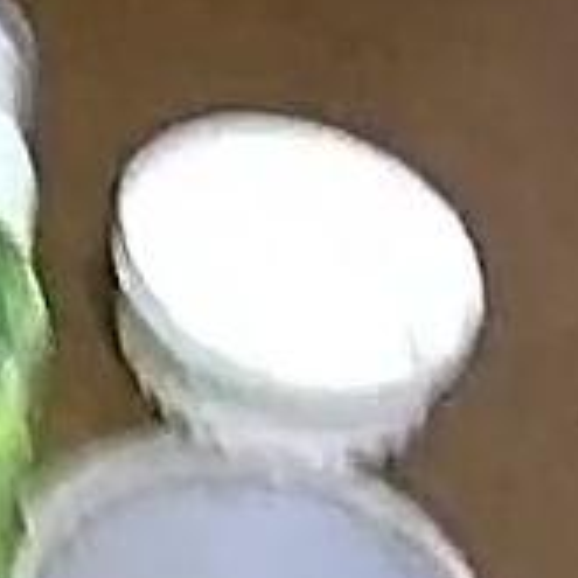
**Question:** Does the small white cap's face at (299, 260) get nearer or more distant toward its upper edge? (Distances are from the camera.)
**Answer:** more distant

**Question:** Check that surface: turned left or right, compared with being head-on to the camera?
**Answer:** right

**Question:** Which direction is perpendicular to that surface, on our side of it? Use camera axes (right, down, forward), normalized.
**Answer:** [0.23, -0.71, -0.67]

